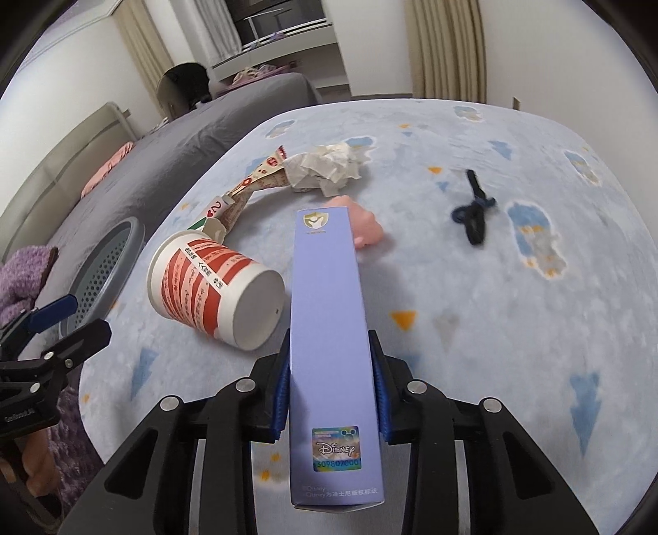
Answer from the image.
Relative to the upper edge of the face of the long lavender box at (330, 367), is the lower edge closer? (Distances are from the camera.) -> yes
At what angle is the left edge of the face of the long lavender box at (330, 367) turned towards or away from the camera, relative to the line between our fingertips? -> 4 degrees away
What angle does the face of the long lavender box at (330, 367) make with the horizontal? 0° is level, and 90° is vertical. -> 10 degrees
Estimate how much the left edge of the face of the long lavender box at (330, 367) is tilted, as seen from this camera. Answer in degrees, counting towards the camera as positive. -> -4
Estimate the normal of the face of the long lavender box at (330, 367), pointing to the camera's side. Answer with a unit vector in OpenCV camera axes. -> [-0.06, -0.65, -0.76]
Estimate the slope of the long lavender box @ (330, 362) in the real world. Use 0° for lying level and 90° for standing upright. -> 2 degrees
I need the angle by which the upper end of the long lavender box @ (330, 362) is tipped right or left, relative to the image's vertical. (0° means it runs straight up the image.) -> 4 degrees left
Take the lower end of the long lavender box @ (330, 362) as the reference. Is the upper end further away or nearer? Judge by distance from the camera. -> further away
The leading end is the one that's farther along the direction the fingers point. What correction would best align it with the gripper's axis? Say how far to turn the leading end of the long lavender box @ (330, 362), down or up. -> turn it 38 degrees down
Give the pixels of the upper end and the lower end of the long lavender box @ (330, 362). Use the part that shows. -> (320, 208) and (340, 512)
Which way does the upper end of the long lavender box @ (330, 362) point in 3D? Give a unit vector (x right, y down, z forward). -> [-0.06, -0.76, 0.65]
